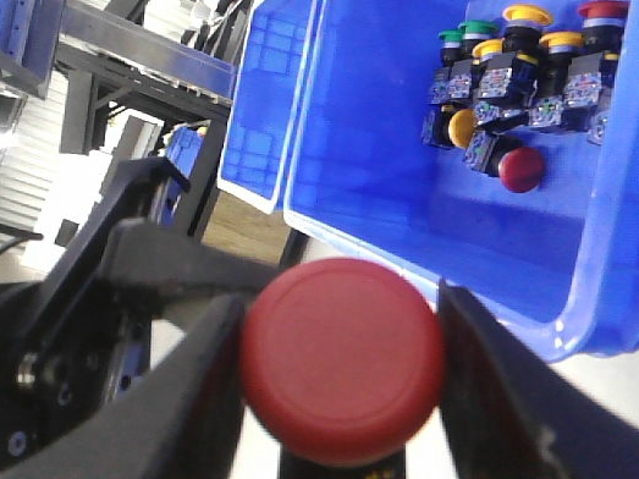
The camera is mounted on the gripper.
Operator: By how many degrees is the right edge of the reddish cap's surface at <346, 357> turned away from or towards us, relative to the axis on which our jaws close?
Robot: away by 4 deg
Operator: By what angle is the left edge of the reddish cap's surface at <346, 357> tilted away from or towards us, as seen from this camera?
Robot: towards by 4 deg
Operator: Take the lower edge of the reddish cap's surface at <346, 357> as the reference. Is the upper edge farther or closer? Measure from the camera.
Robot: farther
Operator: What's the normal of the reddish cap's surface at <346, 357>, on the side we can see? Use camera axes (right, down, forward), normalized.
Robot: [0.03, -0.43, -0.90]
